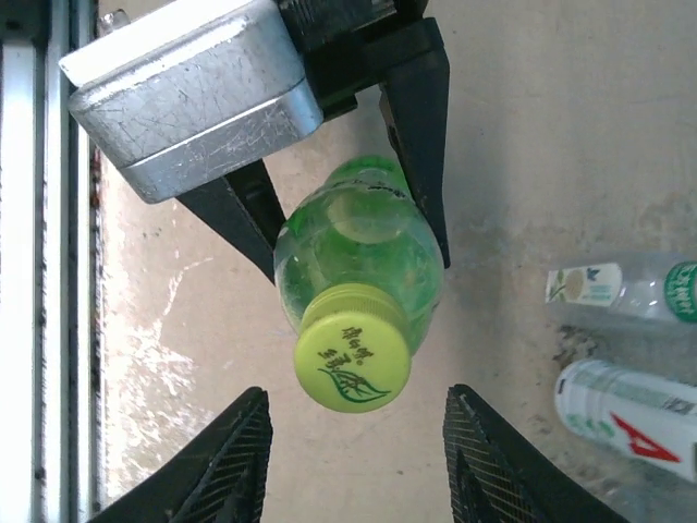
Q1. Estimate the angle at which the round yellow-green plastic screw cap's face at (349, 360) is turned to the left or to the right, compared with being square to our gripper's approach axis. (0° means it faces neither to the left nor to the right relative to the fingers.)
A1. 2 degrees left.

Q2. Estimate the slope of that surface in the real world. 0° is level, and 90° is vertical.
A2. 26 degrees.

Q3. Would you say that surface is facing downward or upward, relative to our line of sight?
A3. Down.

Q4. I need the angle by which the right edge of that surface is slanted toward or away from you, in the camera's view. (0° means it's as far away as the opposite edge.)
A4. 3 degrees toward.

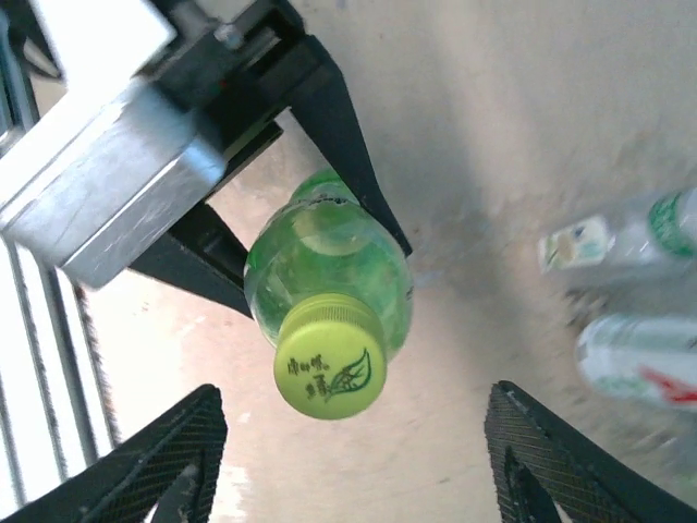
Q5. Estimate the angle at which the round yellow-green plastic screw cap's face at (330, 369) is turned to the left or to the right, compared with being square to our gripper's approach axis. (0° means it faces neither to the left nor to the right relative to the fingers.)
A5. 3 degrees right.

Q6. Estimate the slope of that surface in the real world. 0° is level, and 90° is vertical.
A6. 23 degrees.

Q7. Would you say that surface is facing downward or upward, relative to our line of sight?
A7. Down.

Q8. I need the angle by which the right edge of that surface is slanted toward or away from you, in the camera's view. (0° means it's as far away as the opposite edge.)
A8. 0 degrees.

